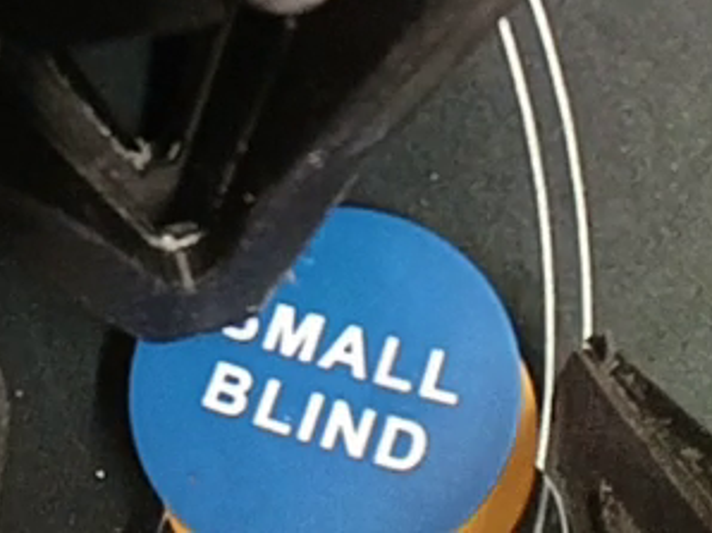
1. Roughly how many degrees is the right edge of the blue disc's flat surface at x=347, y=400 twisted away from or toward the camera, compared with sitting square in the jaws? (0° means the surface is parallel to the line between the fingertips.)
5° toward
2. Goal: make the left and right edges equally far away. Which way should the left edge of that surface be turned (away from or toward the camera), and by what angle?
turn it 1° toward the camera
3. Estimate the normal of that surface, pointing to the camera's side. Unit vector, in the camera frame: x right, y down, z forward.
(-0.01, -0.19, -0.98)
